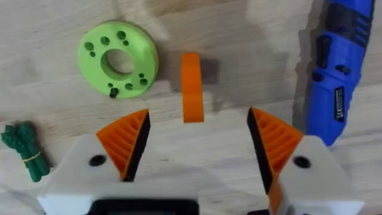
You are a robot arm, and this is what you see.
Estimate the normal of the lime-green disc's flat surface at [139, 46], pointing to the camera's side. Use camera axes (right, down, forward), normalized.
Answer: x=0.02, y=0.51, z=-0.86
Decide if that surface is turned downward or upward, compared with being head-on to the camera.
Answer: downward
